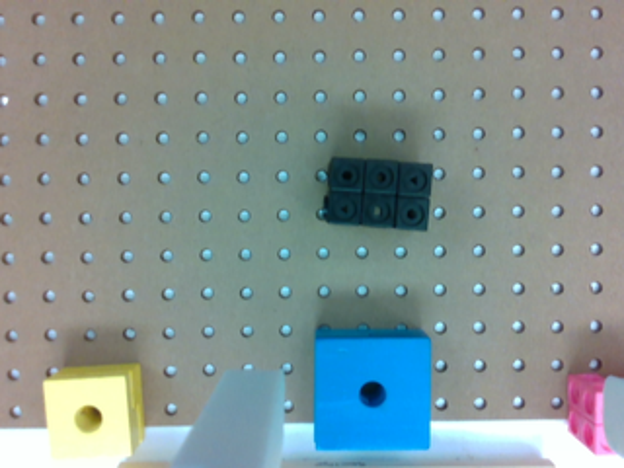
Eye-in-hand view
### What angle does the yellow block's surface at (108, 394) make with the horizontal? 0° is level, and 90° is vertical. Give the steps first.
Normal (right, down, forward): x=0.02, y=0.08, z=-1.00
Up: x=0.01, y=0.05, z=-1.00
Result: 2 degrees

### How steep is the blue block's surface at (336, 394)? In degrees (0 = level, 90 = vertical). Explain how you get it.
Normal (right, down, forward): x=0.00, y=0.06, z=-1.00
Up: x=0.01, y=0.05, z=-1.00
Result: 1 degree

